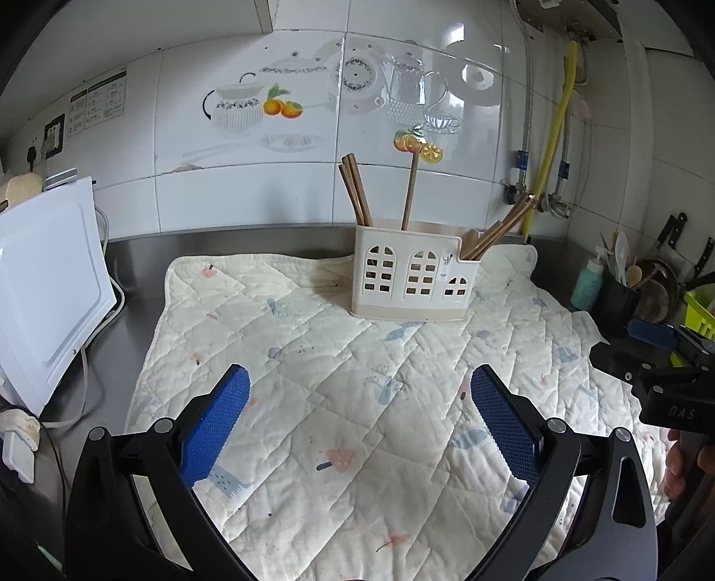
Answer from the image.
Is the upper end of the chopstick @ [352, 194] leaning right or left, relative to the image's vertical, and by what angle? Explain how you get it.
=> Ends: upper [342, 163]; lower [362, 225]
Result: 18° left
